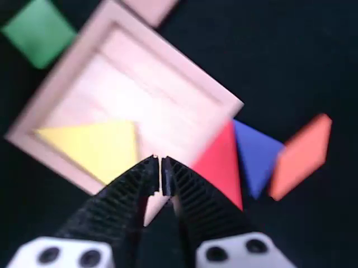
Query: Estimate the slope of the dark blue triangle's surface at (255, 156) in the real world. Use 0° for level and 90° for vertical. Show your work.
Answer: Normal (right, down, forward): (0.07, 0.12, -0.99)
Up: (0.09, 0.13, -0.99)
Result: 1 degree
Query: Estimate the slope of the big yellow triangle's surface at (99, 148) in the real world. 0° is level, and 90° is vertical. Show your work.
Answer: Normal (right, down, forward): (0.11, 0.12, -0.99)
Up: (0.09, 0.13, -0.99)
Result: 1 degree
